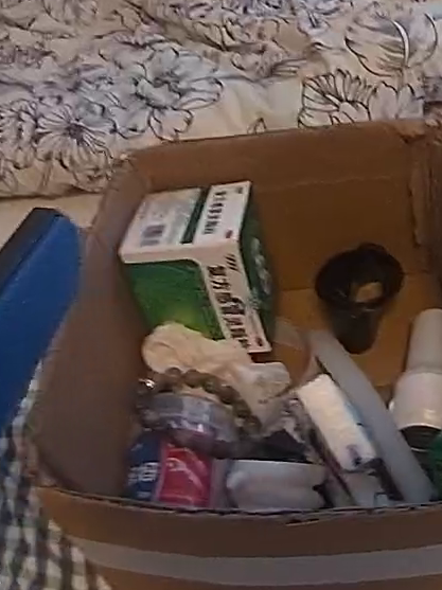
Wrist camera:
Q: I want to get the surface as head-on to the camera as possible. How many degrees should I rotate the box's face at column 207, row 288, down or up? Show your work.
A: Normal (right, down, forward): x=-0.12, y=0.61, z=-0.79
Result: turn it 37 degrees up
